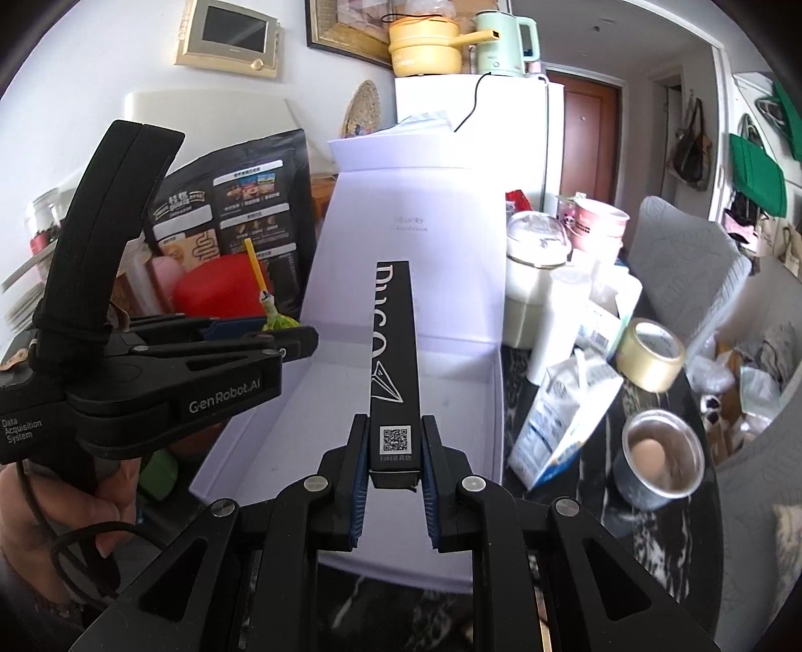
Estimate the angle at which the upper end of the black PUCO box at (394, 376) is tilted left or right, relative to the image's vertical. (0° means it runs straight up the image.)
Left by 2°
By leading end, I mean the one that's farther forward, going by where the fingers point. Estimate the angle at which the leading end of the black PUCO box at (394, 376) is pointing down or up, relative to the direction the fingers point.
Up by 35°
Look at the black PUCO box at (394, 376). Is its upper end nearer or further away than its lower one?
Further away
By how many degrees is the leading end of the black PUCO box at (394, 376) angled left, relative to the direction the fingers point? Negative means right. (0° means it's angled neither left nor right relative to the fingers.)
1
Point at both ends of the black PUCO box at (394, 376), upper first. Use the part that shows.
(391, 261) and (397, 491)
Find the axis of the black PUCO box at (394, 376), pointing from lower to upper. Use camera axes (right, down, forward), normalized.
[-0.04, -0.73, 0.69]
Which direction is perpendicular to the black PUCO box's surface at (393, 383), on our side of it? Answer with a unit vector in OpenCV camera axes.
[-0.05, -0.69, -0.73]
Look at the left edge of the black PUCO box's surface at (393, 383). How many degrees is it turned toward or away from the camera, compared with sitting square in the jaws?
Away by 4°
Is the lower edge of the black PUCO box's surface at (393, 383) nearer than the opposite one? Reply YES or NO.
YES
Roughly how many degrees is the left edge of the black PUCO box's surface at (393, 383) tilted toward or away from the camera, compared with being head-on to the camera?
Away by 5°
